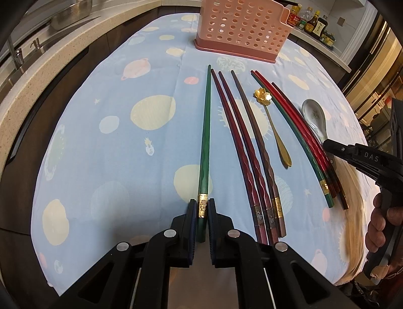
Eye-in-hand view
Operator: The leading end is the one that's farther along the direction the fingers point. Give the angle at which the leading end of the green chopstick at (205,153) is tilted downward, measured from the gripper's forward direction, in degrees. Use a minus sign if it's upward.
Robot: -50
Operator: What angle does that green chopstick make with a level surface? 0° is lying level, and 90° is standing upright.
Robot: 0 degrees
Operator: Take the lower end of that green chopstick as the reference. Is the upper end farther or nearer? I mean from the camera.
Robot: farther
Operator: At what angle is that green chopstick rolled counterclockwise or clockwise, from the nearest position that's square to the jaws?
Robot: CW by 4 degrees
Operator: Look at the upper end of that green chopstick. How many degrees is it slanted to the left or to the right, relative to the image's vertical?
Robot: right by 3 degrees
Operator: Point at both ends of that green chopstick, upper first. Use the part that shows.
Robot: (209,65) and (200,242)
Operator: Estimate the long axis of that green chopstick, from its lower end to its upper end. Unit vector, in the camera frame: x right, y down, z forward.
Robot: [0.06, -0.88, 0.47]
